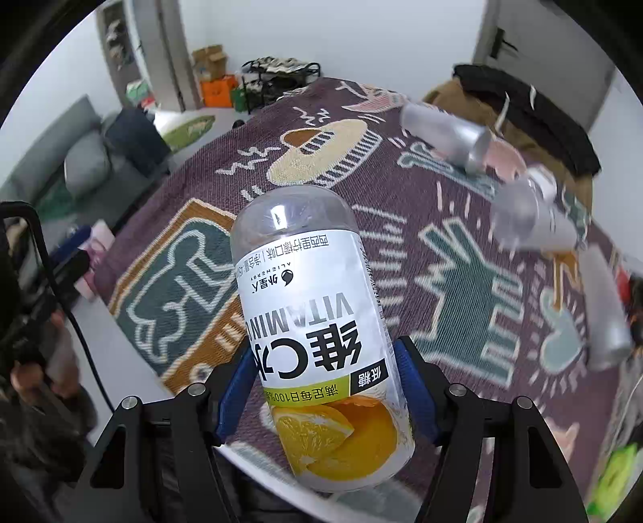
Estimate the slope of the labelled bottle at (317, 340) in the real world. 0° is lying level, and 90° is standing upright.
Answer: 14 degrees
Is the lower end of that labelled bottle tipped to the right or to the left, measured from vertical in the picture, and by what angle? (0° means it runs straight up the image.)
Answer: Right by 15 degrees
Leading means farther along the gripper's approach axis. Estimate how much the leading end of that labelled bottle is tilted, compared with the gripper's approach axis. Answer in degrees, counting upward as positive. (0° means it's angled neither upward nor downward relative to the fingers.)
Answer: 62
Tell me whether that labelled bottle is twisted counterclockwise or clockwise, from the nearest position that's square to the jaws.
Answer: CCW
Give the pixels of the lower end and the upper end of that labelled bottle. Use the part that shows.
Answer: (359, 488) and (280, 188)
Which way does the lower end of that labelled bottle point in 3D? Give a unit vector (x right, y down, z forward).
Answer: x=0.25, y=0.93, z=-0.27
